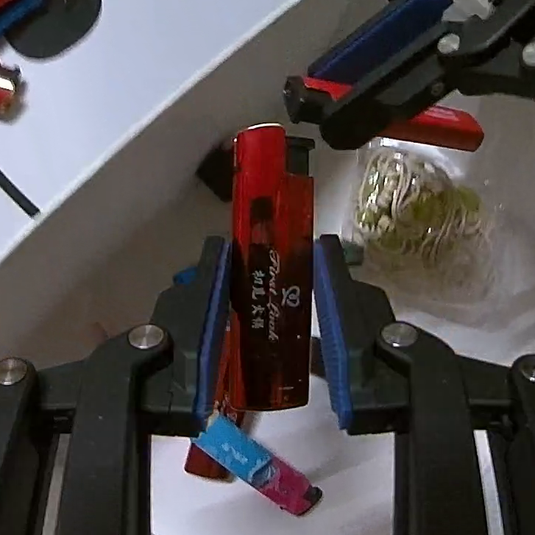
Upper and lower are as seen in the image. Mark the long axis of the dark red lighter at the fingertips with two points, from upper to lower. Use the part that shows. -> (266, 123) and (279, 410)
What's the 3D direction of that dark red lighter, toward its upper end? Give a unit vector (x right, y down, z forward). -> x=-0.04, y=-1.00, z=-0.08
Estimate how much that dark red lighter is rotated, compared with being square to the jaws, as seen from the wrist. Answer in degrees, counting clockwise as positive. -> -3
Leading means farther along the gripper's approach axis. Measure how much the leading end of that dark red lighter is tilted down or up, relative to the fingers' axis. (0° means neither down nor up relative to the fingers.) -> 62 deg up
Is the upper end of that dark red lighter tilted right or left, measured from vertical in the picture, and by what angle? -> 3 deg left
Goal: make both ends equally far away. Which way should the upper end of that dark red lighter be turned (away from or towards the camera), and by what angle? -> turn it 5 deg away from the camera
